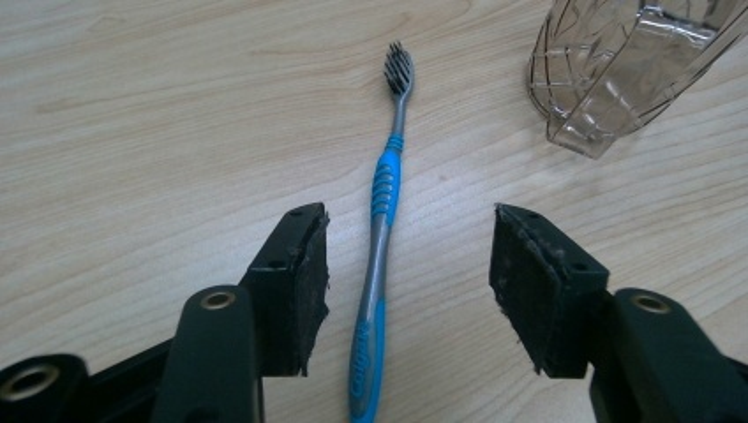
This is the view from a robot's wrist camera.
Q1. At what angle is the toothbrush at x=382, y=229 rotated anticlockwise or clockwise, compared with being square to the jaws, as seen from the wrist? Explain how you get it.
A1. Ends: upper x=406, y=44; lower x=356, y=422
Axis, lower to upper (right, down, forward): (0.13, -0.89, 0.45)
Fingers: (0.00, -0.30, 0.95)
Result: 10° clockwise.

